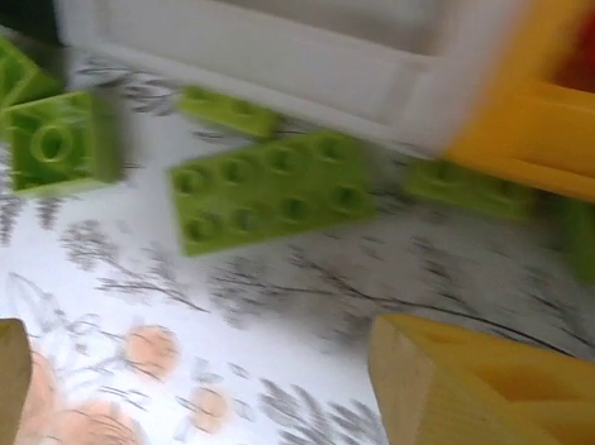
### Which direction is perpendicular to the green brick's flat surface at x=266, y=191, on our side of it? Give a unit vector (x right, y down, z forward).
(-0.04, -0.04, -1.00)

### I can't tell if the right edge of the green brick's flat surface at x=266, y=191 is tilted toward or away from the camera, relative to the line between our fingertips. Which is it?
toward

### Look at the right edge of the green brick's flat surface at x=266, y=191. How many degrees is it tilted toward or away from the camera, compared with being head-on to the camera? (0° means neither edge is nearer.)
toward by 6 degrees

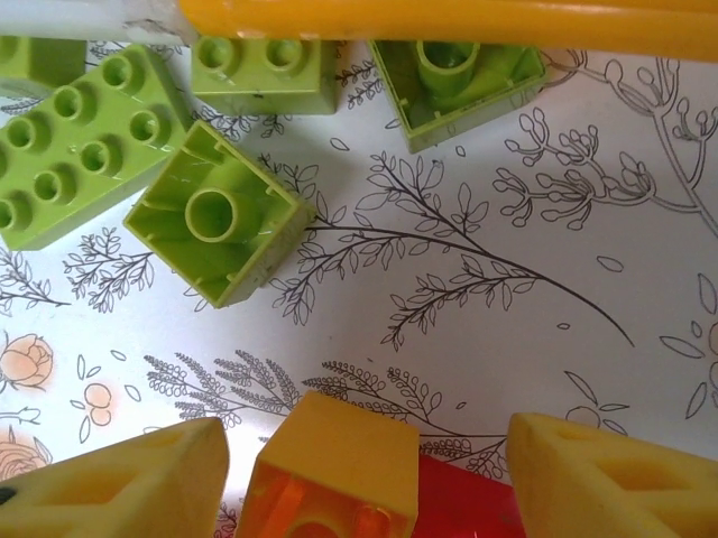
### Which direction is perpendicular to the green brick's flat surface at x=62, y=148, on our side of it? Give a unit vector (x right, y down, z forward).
(-0.14, 0.07, -0.99)

